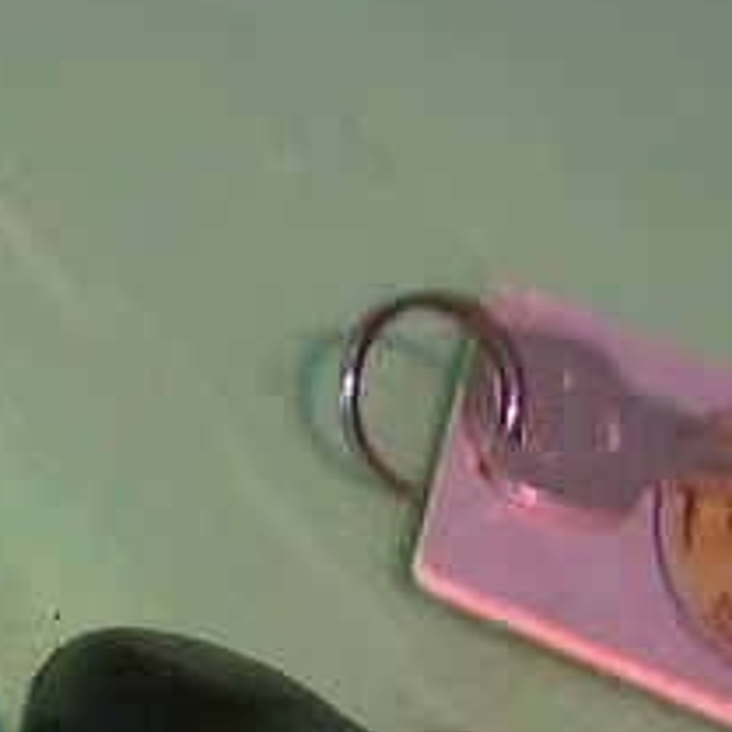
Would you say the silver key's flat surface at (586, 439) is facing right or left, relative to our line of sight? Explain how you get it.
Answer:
Normal (right, down, forward): x=0.37, y=-0.63, z=-0.69
Result: right
